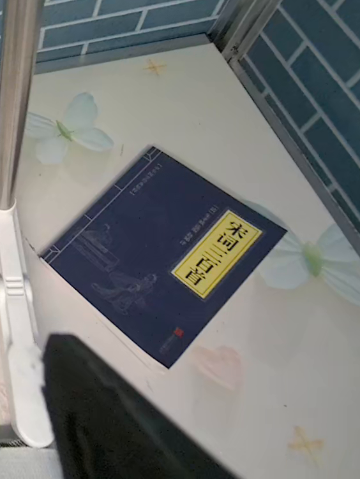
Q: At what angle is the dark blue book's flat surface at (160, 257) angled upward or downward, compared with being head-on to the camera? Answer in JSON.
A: {"direction": "up", "degrees": 22}
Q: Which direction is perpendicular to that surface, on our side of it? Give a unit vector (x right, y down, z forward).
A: x=0.30, y=-0.40, z=-0.87
